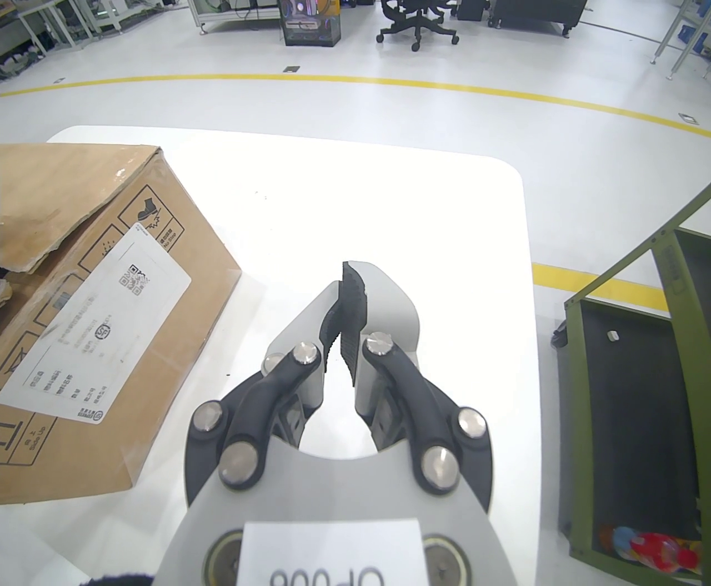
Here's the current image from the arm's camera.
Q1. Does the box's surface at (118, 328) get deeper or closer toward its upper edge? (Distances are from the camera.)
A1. Closer

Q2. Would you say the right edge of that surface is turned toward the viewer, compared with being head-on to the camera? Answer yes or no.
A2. No

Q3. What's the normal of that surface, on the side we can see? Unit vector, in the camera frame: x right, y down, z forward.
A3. (0.96, 0.21, -0.16)

